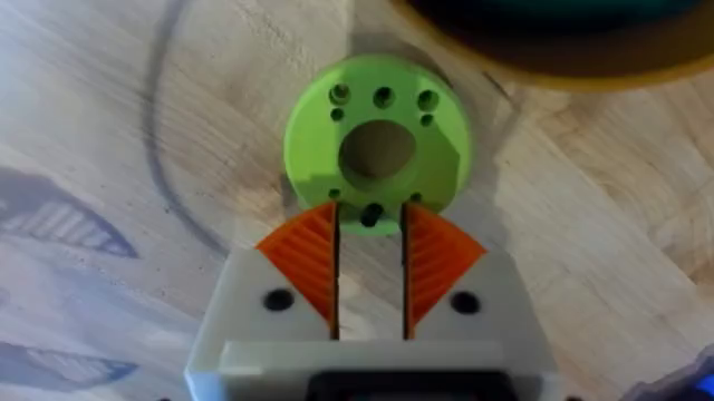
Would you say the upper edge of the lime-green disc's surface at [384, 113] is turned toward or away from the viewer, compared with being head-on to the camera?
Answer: Toward
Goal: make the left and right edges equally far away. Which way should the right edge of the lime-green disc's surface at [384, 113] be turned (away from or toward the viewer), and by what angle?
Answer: Turn it toward the viewer by 4°
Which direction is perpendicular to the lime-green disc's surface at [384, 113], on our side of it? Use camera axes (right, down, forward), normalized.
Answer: [0.01, 0.49, -0.87]
